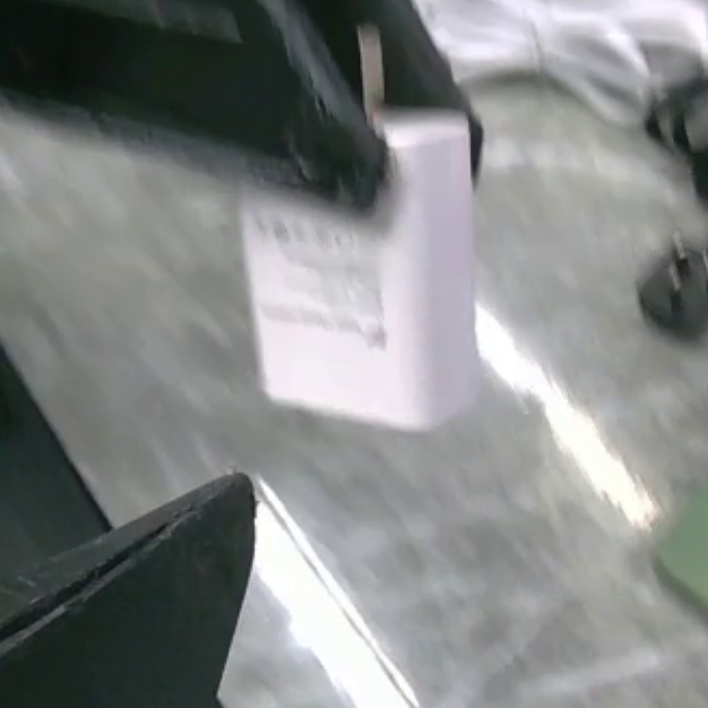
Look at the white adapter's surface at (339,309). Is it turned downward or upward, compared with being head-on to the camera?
down
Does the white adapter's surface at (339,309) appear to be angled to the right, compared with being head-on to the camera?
no
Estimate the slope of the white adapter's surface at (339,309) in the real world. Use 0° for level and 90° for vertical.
45 deg
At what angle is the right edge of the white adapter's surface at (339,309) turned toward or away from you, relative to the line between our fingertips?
22 deg toward
